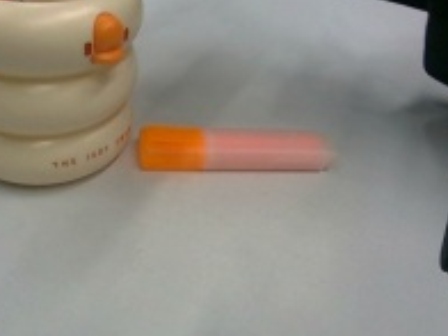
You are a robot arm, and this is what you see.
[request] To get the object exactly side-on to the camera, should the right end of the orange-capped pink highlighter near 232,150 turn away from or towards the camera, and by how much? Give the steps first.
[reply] Ends: right 332,155; left 137,146
Axis, left to right (right, down, forward): x=0.96, y=0.04, z=0.29
Result: turn it 19° towards the camera
